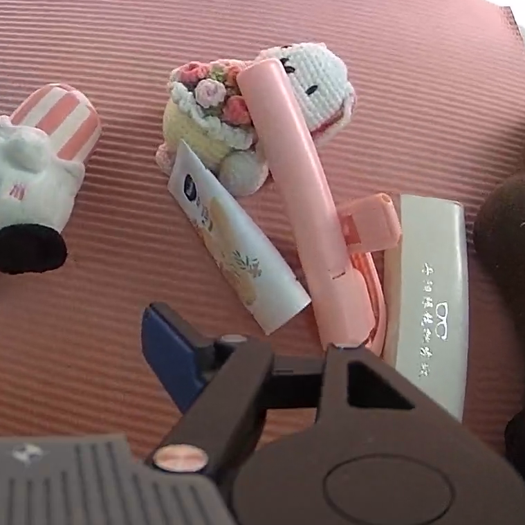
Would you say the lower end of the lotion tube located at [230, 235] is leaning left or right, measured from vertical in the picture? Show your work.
Ends: lower [288, 322]; upper [170, 150]
Result: Right.

